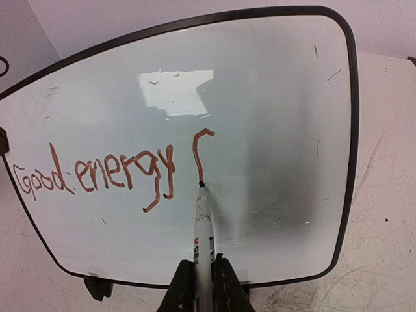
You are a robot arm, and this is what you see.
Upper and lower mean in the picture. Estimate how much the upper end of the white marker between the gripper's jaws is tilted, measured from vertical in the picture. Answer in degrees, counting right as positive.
-1
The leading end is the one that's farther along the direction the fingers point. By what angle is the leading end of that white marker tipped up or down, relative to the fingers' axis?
7° down
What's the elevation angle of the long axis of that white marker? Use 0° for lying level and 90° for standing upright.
33°
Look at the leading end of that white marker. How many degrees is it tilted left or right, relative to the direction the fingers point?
1° left
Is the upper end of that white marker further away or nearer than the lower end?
Further away
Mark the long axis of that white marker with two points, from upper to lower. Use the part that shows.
(202,182) and (205,311)
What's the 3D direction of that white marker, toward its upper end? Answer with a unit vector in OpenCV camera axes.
(-0.03, -0.32, 0.95)
